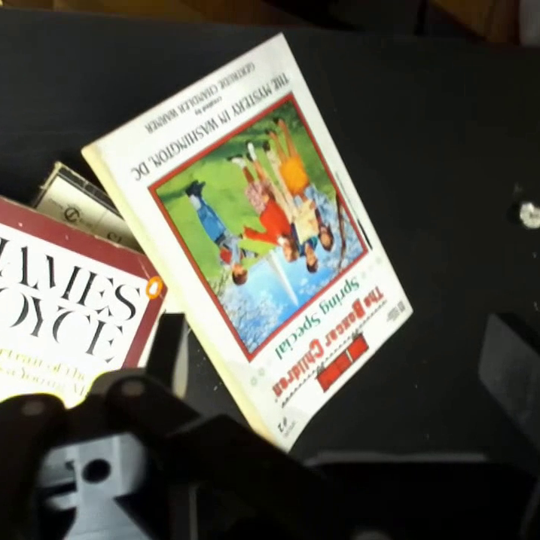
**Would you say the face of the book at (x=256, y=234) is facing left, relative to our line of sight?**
no

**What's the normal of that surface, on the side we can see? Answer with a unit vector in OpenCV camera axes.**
x=0.61, y=0.03, z=-0.79

